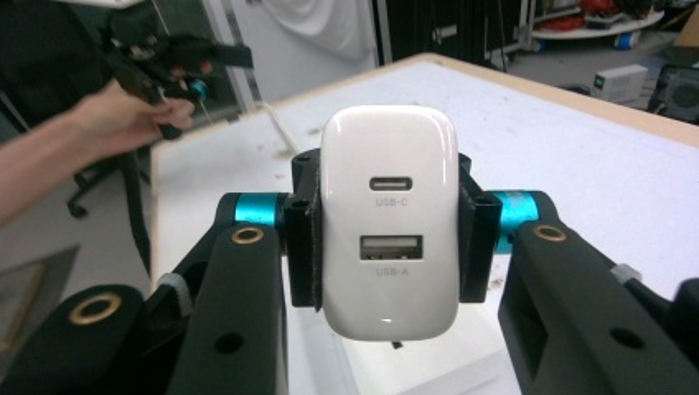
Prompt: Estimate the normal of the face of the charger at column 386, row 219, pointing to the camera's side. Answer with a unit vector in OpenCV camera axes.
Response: [-0.06, 0.01, -1.00]

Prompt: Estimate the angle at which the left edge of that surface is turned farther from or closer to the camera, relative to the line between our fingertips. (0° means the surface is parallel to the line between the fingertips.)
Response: 4° farther

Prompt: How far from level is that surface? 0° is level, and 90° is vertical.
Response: 55°

